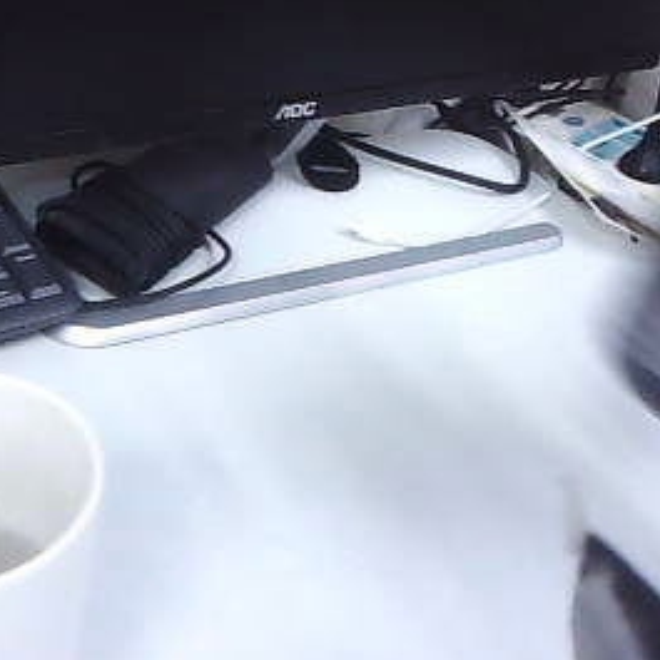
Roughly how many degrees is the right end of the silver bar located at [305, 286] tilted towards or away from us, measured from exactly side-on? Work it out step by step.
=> Ends: right [560, 234]; left [53, 338]
Axis, left to right (right, down, forward): x=0.85, y=-0.20, z=0.48
Result: Away by 30 degrees
